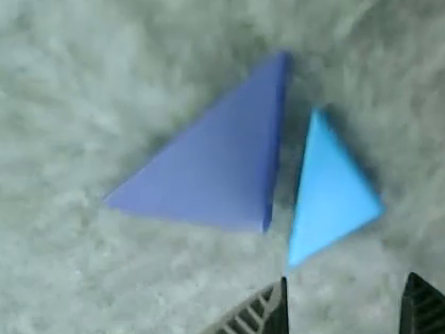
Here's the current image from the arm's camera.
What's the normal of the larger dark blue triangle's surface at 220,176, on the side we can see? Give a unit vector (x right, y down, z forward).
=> [-0.23, 0.24, -0.94]
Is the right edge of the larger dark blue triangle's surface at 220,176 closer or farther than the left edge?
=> closer
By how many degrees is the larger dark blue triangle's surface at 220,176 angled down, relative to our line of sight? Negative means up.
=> 16
